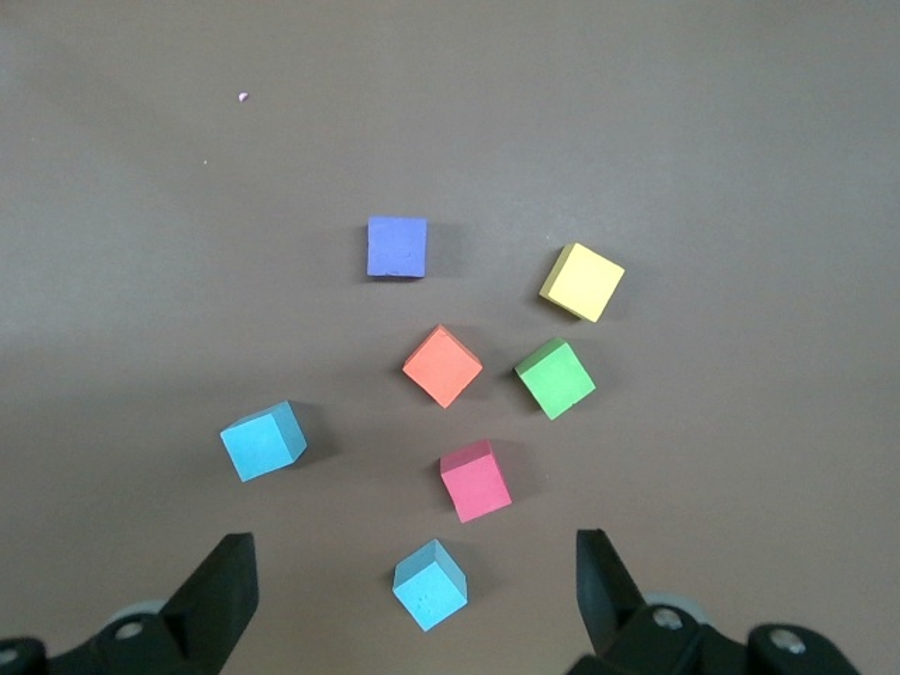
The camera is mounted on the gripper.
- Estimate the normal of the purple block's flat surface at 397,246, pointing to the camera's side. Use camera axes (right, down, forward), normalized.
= [0.00, 0.12, -0.99]
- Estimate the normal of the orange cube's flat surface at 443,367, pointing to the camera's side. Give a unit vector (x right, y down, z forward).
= [-0.07, 0.08, -0.99]
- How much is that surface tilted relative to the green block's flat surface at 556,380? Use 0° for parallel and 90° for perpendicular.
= 3°
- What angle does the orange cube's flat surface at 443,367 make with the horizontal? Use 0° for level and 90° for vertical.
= 4°
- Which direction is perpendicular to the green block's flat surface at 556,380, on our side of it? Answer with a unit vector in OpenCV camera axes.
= [-0.06, 0.13, -0.99]
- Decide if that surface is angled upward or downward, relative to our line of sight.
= down
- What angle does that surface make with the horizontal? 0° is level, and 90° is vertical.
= 4°
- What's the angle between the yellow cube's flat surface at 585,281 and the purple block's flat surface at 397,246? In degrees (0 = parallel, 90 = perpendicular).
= 4°
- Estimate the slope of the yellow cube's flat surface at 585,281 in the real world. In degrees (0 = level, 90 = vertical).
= 4°
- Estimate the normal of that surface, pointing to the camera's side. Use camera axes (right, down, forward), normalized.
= [-0.07, 0.10, -0.99]
